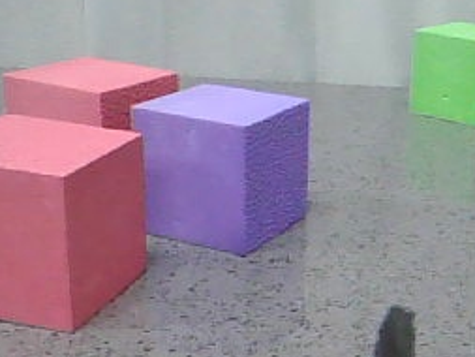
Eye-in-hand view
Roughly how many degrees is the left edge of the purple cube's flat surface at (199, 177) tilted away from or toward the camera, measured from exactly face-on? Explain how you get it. Normal (right, down, forward): (-0.51, 0.28, -0.82)
Result: away by 34°
